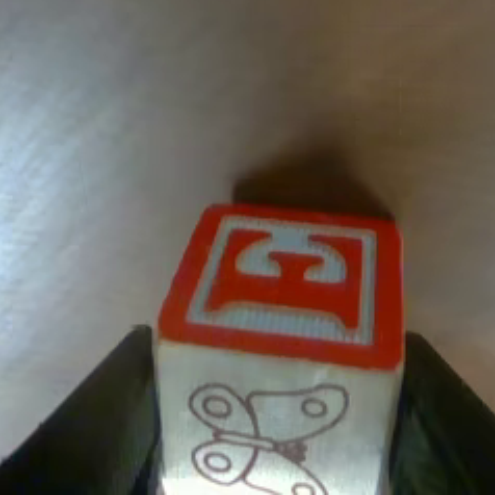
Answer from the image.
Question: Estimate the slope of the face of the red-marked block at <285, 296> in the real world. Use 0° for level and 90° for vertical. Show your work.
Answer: Normal (right, down, forward): [0.00, -0.72, -0.69]
Up: [-0.26, 0.60, -0.76]
Result: 85°

